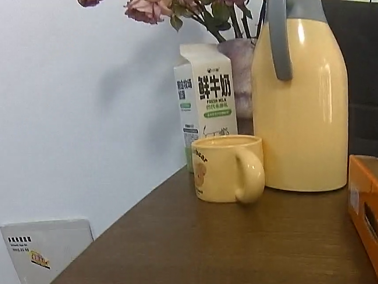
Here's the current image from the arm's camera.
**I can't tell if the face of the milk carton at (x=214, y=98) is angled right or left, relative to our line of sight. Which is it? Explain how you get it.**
Normal (right, down, forward): [0.40, 0.06, -0.91]
Result: right

